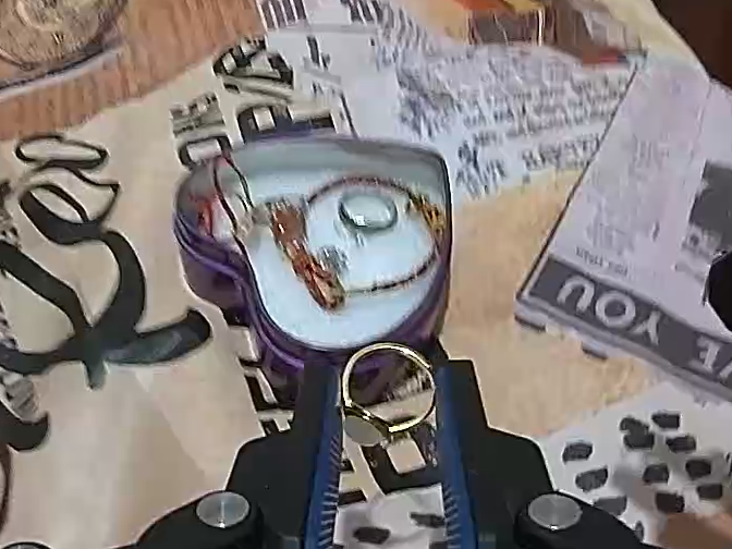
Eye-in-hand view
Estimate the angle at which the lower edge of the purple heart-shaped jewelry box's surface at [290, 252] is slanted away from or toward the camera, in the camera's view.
41 degrees toward the camera.
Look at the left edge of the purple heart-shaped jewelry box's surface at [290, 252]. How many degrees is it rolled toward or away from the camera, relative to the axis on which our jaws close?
7 degrees toward the camera.
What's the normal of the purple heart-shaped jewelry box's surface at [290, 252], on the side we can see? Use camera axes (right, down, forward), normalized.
x=0.11, y=-0.63, z=-0.77
